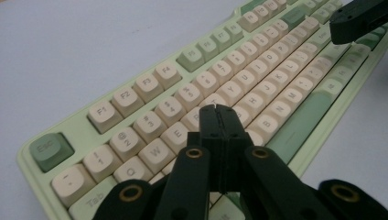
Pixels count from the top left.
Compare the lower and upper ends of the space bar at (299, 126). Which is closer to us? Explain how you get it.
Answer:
Ends: upper (325, 94); lower (275, 155)
Axis, lower to upper (right, down, forward): (0.72, -0.56, 0.42)
Result: the lower end
